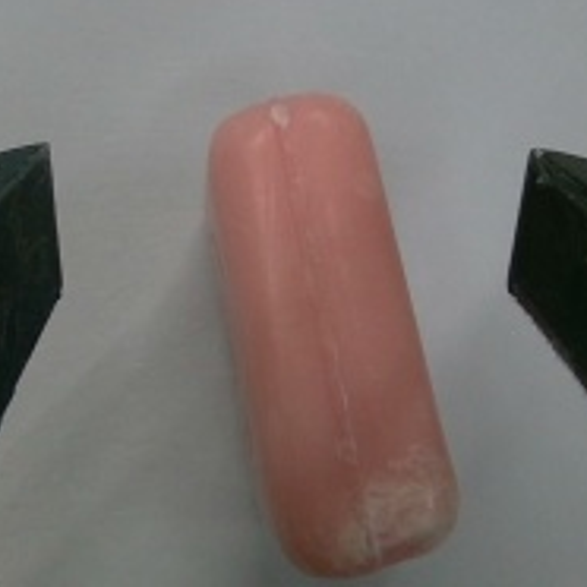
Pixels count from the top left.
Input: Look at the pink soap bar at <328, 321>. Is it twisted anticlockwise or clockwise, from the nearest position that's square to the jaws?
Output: anticlockwise
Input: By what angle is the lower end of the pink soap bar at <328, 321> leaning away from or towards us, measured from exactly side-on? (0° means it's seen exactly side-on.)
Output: towards us by 6°
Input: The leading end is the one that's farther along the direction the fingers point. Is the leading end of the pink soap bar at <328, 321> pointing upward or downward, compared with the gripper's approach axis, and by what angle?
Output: upward by 56°
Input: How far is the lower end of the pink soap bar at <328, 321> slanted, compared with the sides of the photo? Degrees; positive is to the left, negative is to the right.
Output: -11
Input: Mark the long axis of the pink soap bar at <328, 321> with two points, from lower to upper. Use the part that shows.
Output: <375, 571> and <286, 98>
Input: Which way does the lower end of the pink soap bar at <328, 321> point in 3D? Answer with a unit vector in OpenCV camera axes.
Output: [0.17, 0.98, -0.14]
